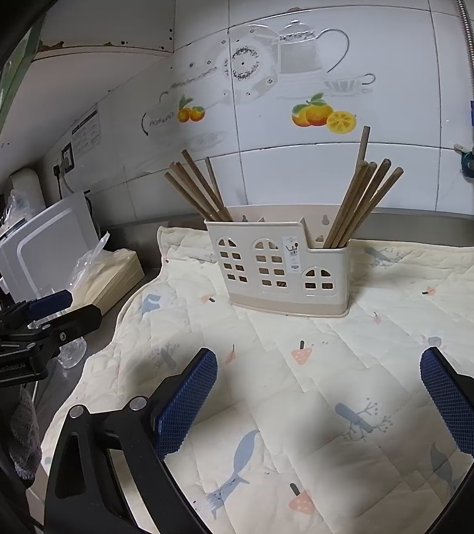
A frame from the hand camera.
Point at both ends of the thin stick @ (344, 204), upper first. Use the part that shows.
(364, 160) and (325, 248)
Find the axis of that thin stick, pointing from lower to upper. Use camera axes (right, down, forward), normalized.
[-0.09, -0.45, -0.89]
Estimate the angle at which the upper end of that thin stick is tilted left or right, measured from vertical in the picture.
Right by 24 degrees.
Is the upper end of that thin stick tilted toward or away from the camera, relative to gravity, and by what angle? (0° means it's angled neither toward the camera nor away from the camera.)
Toward the camera by 31 degrees.
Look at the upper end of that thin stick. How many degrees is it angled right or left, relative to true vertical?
Right by 19 degrees.
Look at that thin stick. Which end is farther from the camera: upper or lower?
The lower end.
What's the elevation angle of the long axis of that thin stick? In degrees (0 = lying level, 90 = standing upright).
55 degrees.
